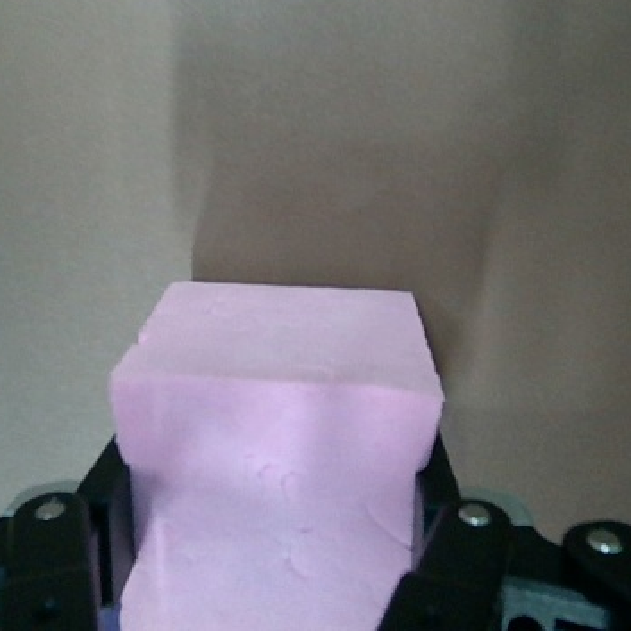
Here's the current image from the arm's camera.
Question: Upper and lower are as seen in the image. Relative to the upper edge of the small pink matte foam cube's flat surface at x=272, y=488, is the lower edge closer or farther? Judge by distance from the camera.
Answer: farther

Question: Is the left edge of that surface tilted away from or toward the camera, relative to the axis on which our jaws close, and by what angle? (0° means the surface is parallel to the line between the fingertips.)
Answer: 0 deg

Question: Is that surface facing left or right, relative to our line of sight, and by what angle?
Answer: 4 deg left

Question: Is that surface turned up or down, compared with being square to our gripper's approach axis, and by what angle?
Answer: 7 deg down

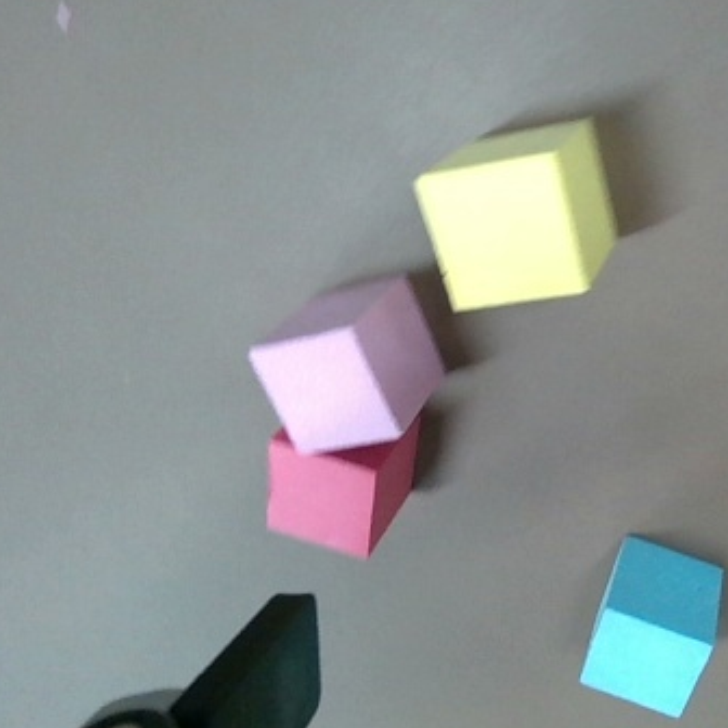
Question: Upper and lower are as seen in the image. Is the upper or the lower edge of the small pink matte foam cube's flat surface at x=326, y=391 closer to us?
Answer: the upper edge

